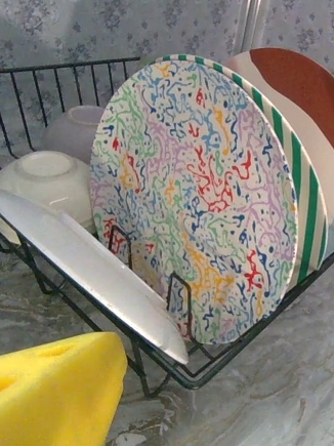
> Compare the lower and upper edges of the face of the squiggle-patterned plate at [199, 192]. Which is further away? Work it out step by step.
Normal (right, down, forward): x=-0.75, y=0.20, z=-0.63
Result: The lower edge
